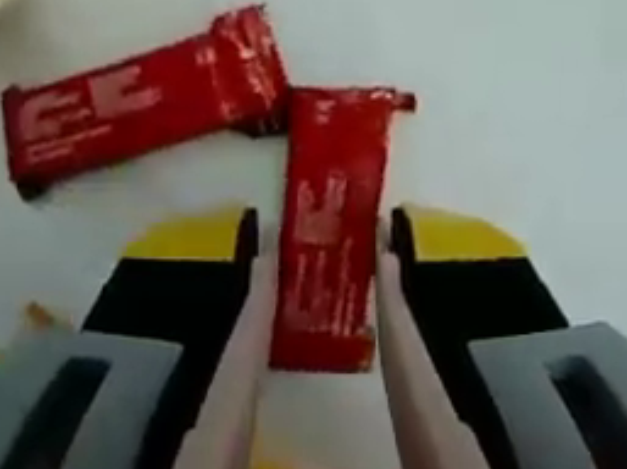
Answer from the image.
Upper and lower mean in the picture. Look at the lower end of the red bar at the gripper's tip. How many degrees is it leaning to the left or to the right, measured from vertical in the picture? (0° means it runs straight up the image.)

4° to the left

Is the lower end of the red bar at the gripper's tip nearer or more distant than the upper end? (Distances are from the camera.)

more distant

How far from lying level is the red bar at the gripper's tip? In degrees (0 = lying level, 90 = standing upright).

4°

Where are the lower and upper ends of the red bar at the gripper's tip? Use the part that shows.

(319, 374) and (338, 83)

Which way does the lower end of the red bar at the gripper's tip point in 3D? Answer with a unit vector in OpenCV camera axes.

[-0.06, 0.97, 0.22]

